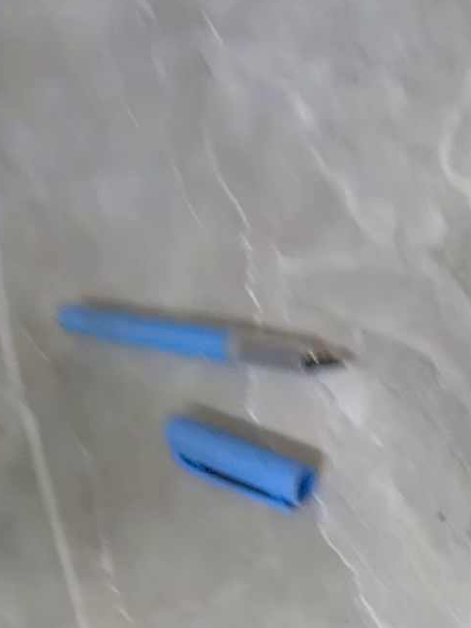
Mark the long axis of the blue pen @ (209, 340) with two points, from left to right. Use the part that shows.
(58, 317) and (341, 360)
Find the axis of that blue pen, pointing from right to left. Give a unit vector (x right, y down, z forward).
(-0.81, -0.07, 0.57)
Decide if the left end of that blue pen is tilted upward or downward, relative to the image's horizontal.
Up.
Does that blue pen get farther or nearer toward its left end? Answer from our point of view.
Farther.
